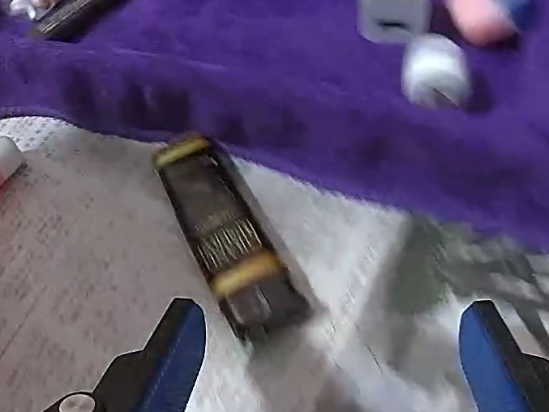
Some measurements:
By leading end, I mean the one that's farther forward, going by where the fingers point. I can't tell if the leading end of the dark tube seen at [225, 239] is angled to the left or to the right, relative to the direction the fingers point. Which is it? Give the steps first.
Ends: upper [179, 138]; lower [275, 337]
Axis, lower to upper (right, down, forward): [-0.42, -0.73, 0.54]
Fingers: [0.11, -0.30, 0.95]
Result: to the left
